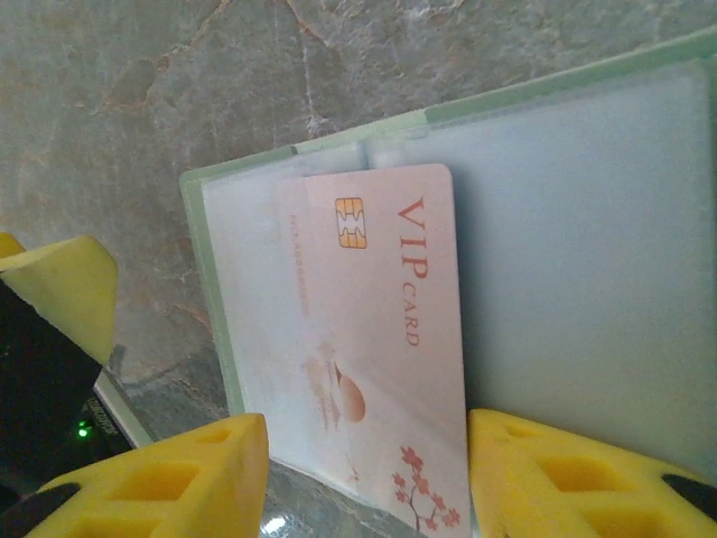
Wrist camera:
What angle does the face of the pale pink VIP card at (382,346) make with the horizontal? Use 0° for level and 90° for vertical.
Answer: 4 degrees
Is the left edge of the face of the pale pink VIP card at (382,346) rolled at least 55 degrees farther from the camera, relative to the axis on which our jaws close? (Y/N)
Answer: N
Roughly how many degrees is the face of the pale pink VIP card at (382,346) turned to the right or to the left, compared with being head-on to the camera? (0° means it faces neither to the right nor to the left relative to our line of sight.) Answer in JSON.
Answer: {"direction": "left", "degrees": 47}
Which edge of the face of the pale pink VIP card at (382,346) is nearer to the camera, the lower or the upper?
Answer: upper
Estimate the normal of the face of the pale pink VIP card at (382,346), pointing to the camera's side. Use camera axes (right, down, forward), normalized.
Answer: (-0.72, 0.23, -0.65)
